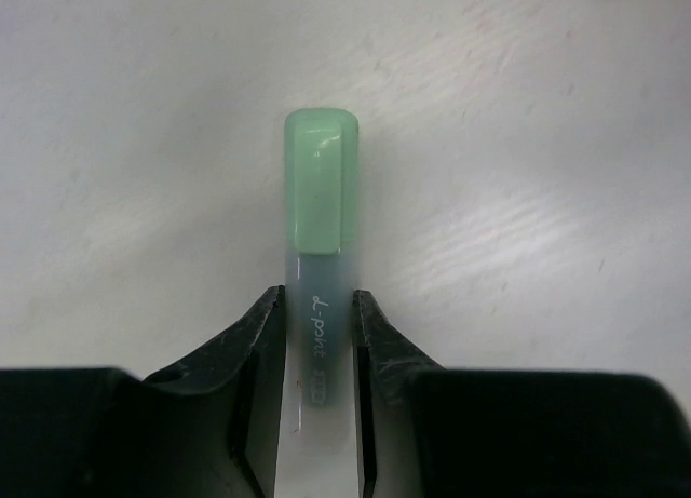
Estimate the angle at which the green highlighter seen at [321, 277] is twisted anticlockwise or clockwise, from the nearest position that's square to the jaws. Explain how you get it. Ends: upper [324, 109]; lower [317, 453]
Axis, lower to upper (right, down, forward): (0.04, -0.95, -0.31)
Fingers: (0.00, -0.77, 0.64)
Result: 2 degrees clockwise
